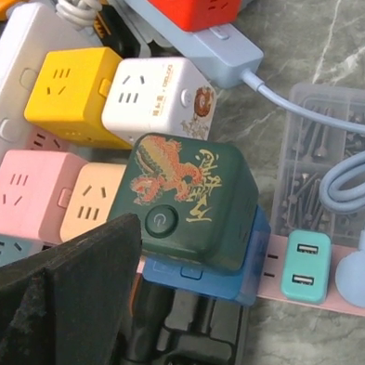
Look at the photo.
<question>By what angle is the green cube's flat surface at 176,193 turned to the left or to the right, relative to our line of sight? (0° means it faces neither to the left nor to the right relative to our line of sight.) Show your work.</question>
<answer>Normal (right, down, forward): x=-0.28, y=-0.23, z=-0.93
Result: left by 17°</answer>
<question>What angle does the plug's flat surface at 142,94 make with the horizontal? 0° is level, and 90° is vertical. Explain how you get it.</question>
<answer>Normal (right, down, forward): x=-0.47, y=-0.31, z=-0.83
Up: x=-0.27, y=-0.15, z=-0.95
Result: 16°</answer>
